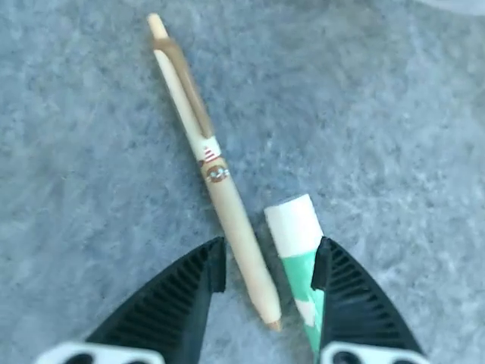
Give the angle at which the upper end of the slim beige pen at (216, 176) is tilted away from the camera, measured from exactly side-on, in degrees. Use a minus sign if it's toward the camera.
0
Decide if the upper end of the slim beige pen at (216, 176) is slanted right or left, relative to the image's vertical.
left
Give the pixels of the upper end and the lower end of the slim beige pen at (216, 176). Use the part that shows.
(152, 13) and (276, 331)
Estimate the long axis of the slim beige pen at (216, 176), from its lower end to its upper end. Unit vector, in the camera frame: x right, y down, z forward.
x=-0.36, y=-0.93, z=-0.03
